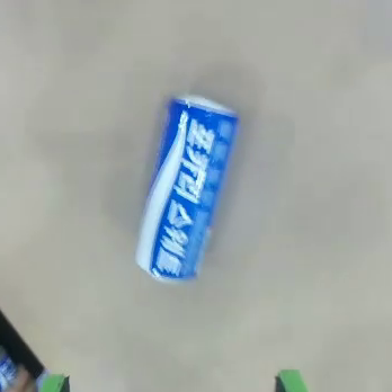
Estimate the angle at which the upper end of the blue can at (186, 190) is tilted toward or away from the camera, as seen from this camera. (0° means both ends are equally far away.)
Toward by 13 deg

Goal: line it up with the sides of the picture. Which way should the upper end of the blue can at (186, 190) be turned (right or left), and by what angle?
Turn it left by 13 deg

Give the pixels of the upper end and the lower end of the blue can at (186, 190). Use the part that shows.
(207, 98) and (164, 281)

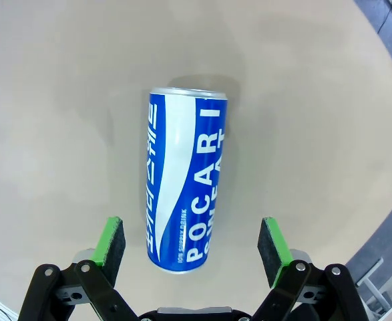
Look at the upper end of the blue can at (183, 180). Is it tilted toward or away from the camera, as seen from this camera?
Toward

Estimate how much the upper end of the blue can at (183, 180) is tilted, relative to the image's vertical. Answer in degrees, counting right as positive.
3

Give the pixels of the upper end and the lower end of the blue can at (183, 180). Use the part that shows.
(188, 88) and (179, 272)

